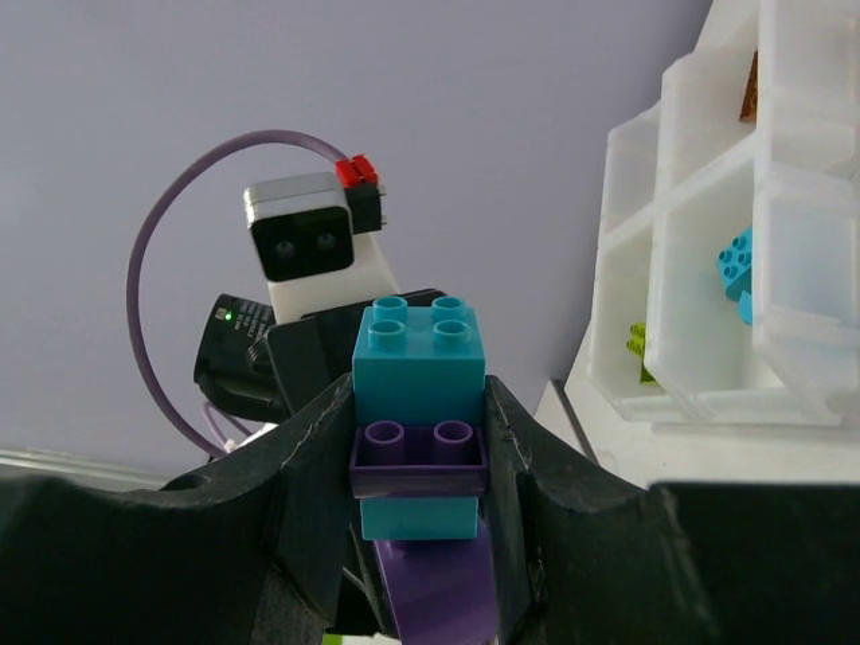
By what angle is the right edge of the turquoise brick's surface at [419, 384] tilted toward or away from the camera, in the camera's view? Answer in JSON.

{"direction": "none", "degrees": 0}

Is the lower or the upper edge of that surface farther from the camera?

lower

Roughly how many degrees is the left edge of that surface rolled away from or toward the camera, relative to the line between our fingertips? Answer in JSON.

{"direction": "toward", "degrees": 3}

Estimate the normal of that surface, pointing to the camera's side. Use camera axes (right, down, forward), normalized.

(0.02, 0.39, -0.92)

